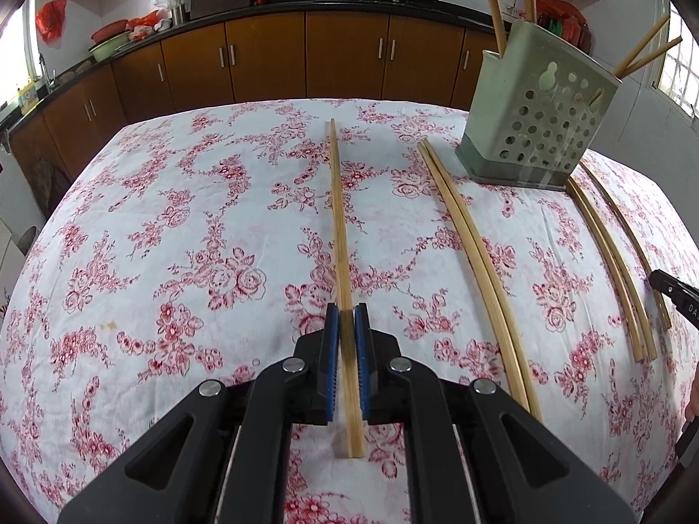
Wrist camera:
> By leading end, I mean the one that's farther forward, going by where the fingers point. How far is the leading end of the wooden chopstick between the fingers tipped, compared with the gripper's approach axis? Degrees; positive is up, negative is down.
35
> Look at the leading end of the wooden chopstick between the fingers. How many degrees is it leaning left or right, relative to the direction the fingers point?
5 degrees left
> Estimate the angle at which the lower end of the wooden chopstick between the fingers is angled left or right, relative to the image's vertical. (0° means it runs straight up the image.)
4 degrees right
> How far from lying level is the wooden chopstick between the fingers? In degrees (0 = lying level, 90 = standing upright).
1 degree
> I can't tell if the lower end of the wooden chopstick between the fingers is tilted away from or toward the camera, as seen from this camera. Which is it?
toward
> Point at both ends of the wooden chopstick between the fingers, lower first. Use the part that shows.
<357, 458> and <332, 119>
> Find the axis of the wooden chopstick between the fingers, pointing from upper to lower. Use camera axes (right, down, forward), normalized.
(0.07, 0.81, -0.58)
